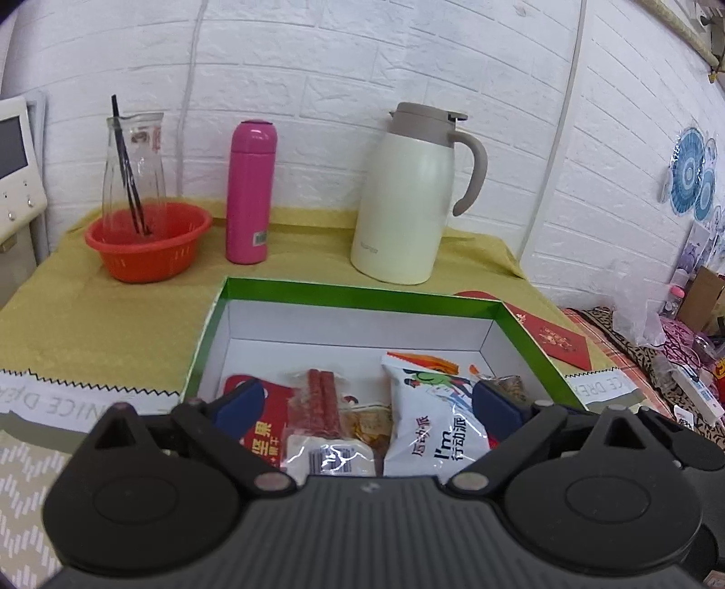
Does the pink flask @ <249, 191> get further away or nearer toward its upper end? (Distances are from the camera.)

Nearer

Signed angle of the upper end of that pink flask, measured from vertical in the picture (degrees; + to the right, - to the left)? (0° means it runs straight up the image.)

4

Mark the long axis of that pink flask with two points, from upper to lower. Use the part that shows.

<256, 120> and <246, 263>

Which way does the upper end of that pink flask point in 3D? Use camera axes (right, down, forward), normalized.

x=0.15, y=-0.89, z=-0.44

